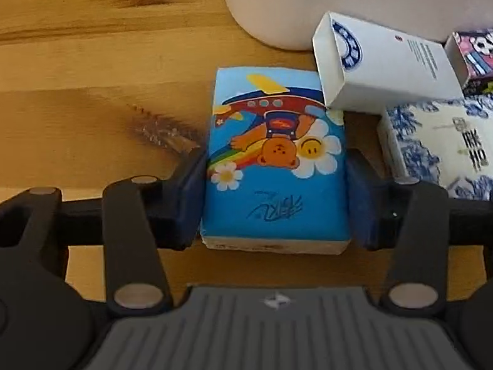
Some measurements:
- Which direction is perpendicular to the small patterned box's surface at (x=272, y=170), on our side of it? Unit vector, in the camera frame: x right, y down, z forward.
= x=-0.04, y=-0.38, z=-0.92
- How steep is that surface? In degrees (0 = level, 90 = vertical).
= 1°.
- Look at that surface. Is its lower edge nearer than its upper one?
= Yes.
